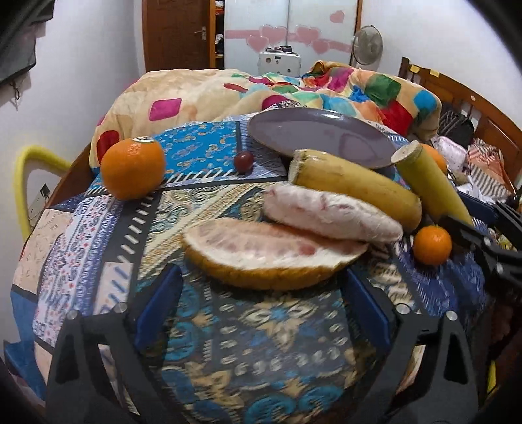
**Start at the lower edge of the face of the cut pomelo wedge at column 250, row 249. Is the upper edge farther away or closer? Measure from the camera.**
farther away

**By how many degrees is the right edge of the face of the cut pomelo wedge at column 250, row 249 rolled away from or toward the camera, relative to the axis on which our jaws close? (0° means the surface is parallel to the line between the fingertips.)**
0 degrees

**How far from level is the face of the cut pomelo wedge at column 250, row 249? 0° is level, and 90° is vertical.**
3 degrees

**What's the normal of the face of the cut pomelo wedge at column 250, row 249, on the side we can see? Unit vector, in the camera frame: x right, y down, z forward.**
x=0.01, y=-0.75, z=-0.66

